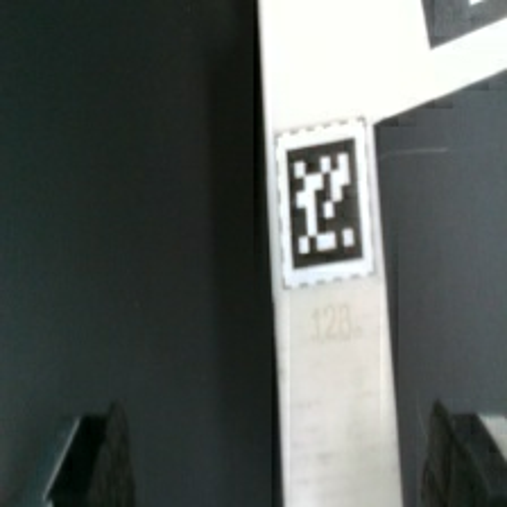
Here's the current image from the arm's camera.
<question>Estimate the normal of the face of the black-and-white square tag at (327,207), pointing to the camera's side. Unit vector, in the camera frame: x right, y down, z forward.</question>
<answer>(-0.06, -0.15, -0.99)</answer>
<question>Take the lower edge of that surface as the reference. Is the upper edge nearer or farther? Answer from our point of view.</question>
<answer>Farther.</answer>
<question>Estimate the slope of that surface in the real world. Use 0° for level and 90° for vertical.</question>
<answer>1°.</answer>
